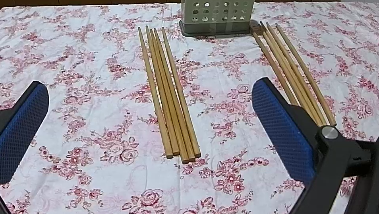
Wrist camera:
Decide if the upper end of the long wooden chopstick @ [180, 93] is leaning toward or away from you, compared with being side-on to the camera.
Away.
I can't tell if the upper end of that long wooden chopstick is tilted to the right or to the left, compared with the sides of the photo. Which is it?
Left.
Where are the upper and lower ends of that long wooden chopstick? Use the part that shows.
[162, 27] and [198, 157]
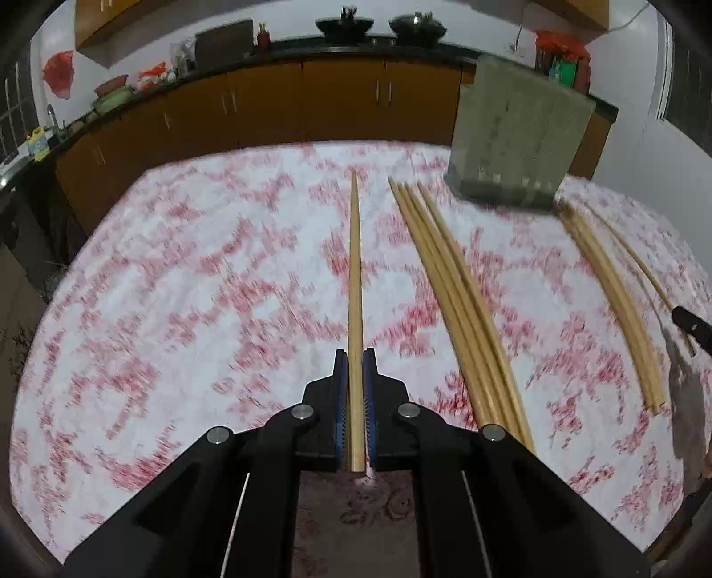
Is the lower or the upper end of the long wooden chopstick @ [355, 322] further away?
Upper.
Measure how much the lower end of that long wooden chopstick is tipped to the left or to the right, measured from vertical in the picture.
0 degrees.
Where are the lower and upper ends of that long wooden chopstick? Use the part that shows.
[356, 471] and [354, 171]
